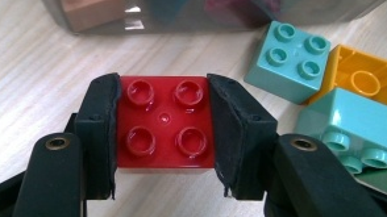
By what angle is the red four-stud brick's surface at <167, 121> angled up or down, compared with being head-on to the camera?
up by 20 degrees
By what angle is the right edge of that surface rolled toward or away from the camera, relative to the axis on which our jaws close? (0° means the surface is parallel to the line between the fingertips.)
away by 1 degree
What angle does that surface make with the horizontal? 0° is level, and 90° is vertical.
2 degrees
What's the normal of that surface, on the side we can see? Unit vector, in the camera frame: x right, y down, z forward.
x=0.19, y=-0.38, z=-0.90
